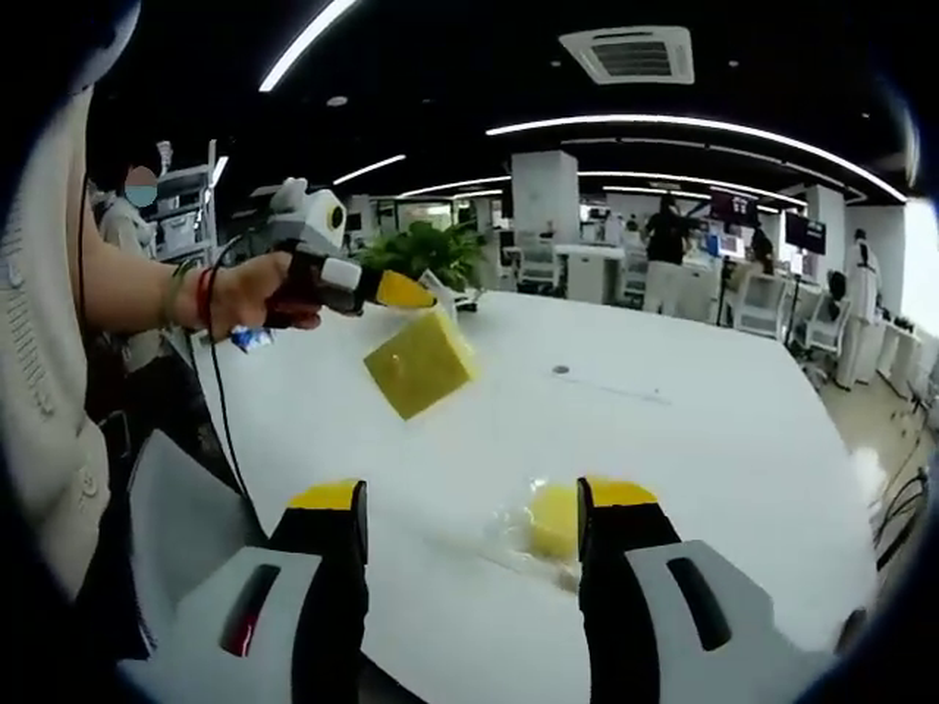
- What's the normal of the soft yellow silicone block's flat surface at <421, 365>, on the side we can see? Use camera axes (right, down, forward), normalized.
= (-0.15, 0.06, -0.99)
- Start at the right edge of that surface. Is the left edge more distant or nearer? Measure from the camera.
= More distant
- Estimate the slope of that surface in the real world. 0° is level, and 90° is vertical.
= 70 deg
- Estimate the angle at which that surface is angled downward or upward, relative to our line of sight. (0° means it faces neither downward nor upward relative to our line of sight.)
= Downward by 6 deg
